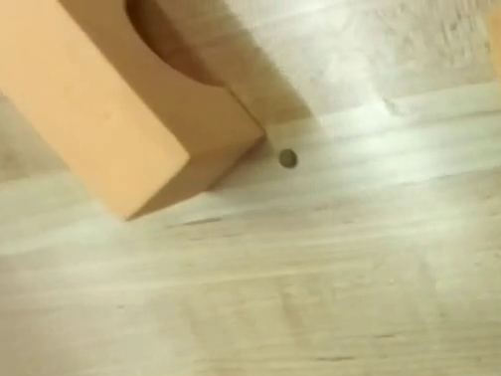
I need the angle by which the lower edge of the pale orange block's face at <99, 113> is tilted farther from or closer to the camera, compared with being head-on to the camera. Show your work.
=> Normal (right, down, forward): x=-0.56, y=0.24, z=-0.79
Result: farther by 14°
